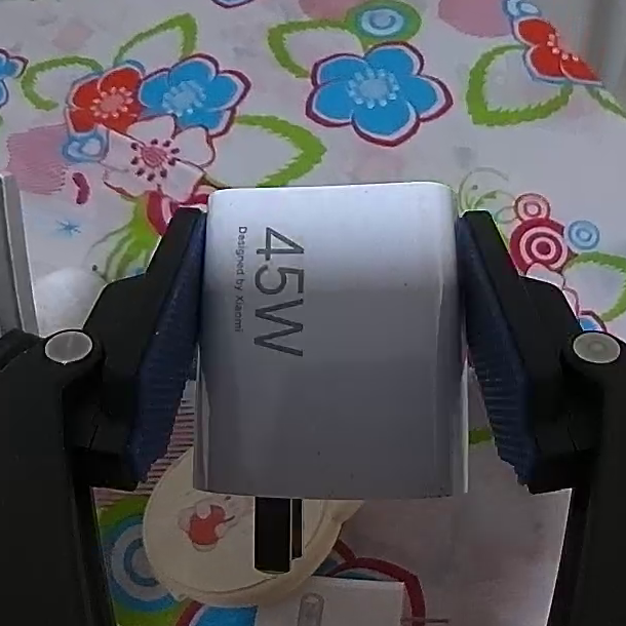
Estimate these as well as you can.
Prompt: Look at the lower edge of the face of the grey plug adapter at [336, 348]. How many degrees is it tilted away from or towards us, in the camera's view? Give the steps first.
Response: Normal (right, down, forward): [-0.12, -0.13, -0.98]
Result: 4 degrees towards

